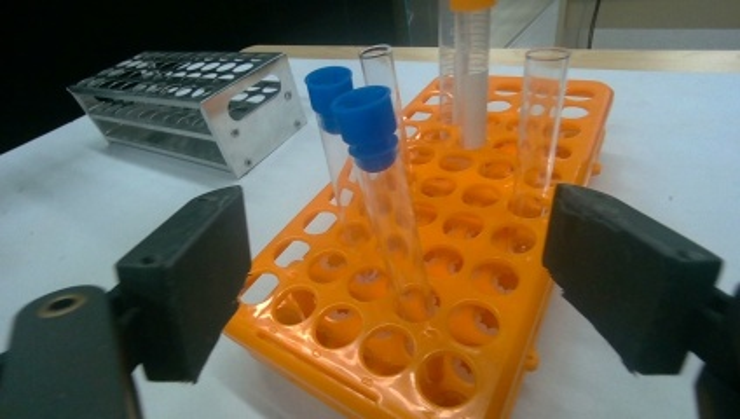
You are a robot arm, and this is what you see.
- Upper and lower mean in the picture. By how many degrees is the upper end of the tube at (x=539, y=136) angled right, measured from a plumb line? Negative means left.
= 0
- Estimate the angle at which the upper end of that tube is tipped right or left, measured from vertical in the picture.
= right by 6°
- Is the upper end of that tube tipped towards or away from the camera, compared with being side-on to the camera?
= towards
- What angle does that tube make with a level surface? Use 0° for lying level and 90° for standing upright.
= 89°
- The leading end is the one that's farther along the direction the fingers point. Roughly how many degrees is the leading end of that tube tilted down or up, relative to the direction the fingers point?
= down by 65°
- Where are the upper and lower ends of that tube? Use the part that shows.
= (x=548, y=49) and (x=530, y=217)
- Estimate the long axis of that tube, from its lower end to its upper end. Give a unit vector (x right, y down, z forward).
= (-0.20, -0.71, -0.67)
